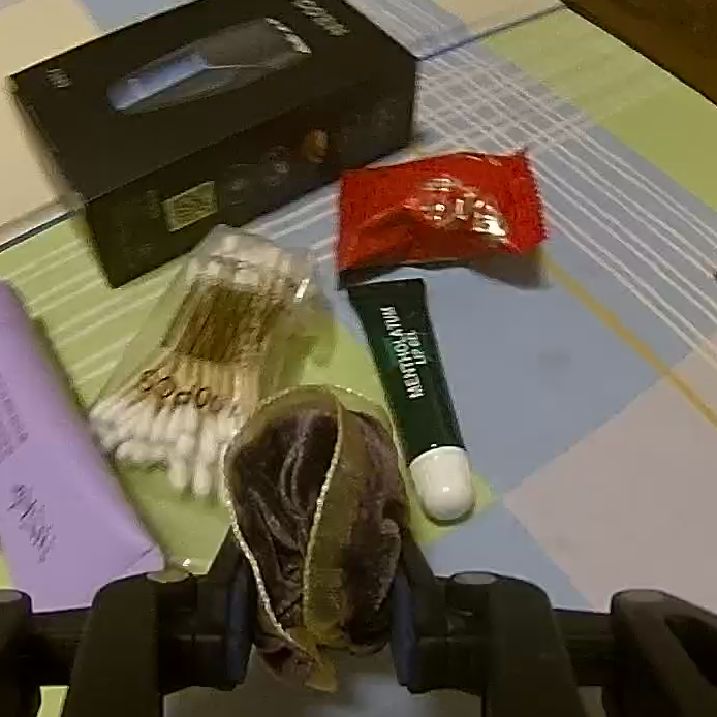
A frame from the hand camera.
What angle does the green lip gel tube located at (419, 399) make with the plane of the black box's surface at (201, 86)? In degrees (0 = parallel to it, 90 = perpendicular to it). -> 12 deg
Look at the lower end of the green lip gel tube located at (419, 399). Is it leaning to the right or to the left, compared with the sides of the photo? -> right
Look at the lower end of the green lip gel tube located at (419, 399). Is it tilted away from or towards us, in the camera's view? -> towards
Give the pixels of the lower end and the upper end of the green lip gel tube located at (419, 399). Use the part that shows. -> (457, 520) and (379, 277)
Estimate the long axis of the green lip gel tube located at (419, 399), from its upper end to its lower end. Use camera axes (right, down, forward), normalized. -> (0.20, 0.74, -0.64)
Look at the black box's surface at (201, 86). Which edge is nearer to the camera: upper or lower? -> lower
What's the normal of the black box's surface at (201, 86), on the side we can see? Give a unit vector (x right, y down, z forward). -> (0.08, -0.49, -0.87)
